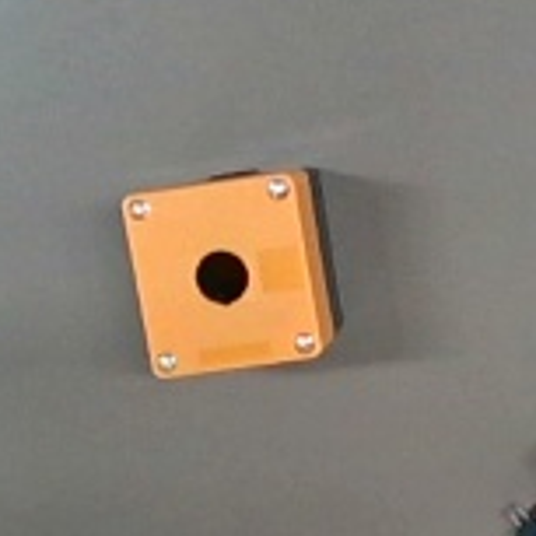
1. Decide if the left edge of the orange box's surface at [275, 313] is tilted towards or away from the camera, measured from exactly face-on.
Away
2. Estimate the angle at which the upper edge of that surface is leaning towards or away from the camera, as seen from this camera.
Towards by 9 deg
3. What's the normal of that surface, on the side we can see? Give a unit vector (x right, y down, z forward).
[-0.19, 0.12, -0.97]
